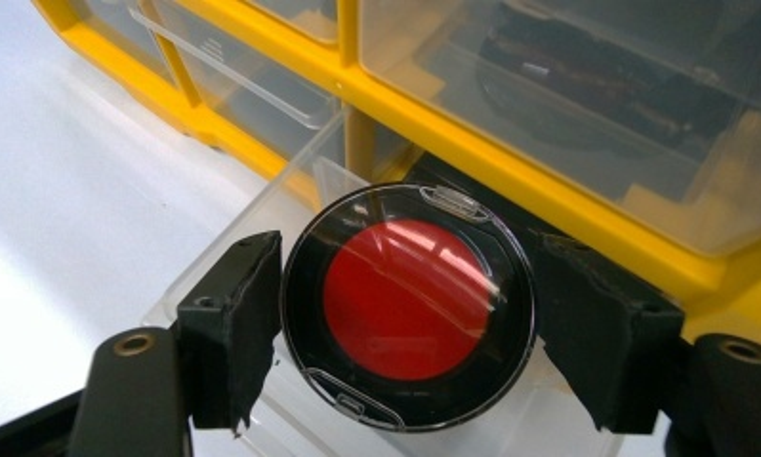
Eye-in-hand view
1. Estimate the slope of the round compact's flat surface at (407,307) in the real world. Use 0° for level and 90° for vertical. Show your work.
Normal (right, down, forward): (0.02, -0.39, -0.92)
Up: (0.04, -0.46, -0.89)
Result: 5°
